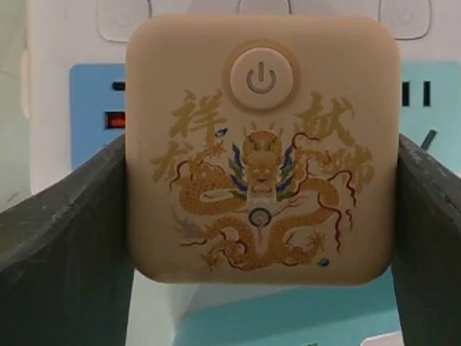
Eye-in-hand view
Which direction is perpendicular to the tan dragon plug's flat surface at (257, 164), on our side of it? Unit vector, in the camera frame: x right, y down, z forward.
x=-0.06, y=0.16, z=-0.99
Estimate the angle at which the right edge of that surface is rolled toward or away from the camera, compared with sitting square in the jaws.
0°.
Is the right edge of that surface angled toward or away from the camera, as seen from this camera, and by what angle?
Toward the camera by 1°.
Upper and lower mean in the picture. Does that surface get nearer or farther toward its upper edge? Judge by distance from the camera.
Nearer.
